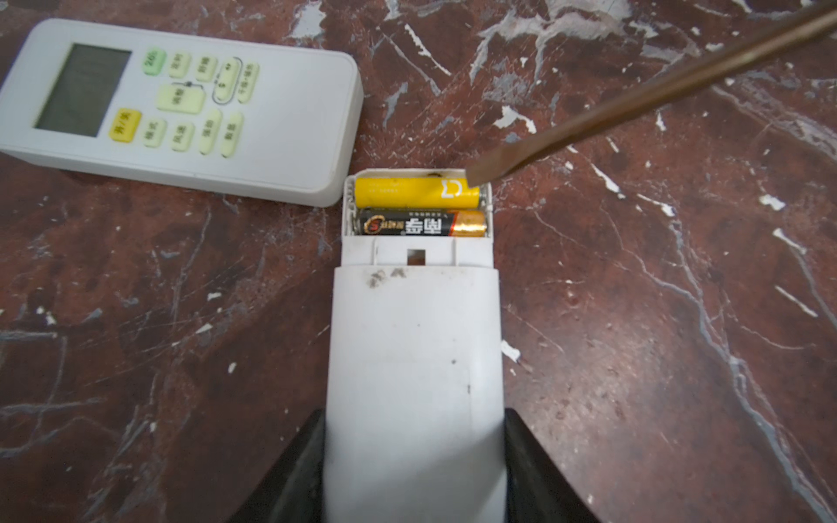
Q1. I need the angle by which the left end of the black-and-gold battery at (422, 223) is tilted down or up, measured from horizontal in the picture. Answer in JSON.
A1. {"direction": "up", "degrees": 1}

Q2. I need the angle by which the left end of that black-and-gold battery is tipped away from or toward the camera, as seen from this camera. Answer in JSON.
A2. {"direction": "away", "degrees": 1}

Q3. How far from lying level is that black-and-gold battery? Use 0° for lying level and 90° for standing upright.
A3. 1 deg.

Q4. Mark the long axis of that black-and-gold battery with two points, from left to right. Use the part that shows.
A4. (357, 222) and (487, 224)

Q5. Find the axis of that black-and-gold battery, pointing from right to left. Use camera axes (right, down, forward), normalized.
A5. (-1.00, -0.02, 0.03)

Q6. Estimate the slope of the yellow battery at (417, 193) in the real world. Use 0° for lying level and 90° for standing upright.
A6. 2 deg.

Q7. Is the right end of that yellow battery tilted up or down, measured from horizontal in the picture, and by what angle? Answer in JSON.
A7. {"direction": "up", "degrees": 1}

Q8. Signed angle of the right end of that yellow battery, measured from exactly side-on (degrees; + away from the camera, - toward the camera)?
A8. -3

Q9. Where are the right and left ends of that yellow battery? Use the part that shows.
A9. (479, 192) and (354, 194)

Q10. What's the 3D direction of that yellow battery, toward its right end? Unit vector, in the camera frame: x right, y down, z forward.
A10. (1.00, 0.00, -0.05)

